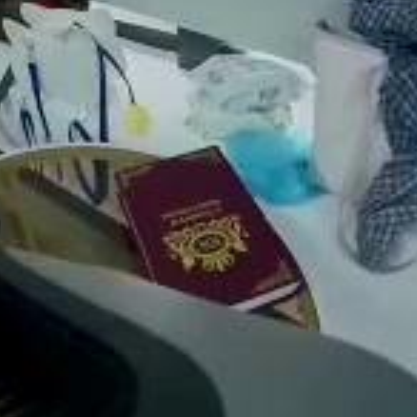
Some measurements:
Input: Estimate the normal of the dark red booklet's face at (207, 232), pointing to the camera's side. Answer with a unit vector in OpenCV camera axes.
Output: [0.07, -0.59, -0.81]
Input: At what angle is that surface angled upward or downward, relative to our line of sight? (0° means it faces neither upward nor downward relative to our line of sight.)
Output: Upward by 33°
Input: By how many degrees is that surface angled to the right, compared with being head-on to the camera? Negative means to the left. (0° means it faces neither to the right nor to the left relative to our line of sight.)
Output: 5
